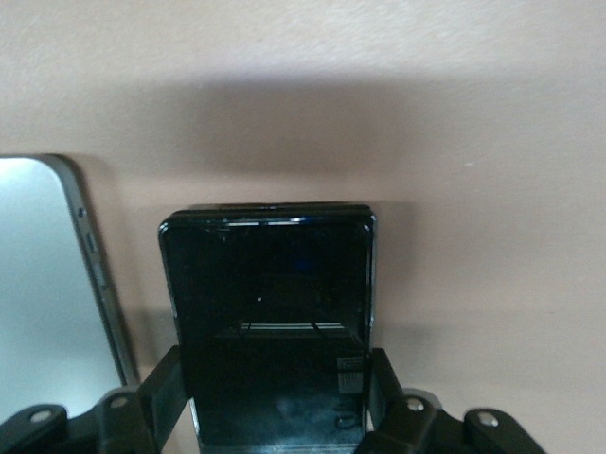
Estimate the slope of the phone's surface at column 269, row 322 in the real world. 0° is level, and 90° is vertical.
4 deg

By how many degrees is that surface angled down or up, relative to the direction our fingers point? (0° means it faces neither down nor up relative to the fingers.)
down by 12 deg

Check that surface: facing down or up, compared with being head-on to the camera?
down

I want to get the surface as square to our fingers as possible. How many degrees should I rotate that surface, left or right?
turn it right by 2 deg

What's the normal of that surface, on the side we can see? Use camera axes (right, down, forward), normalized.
[-0.04, 0.31, -0.95]

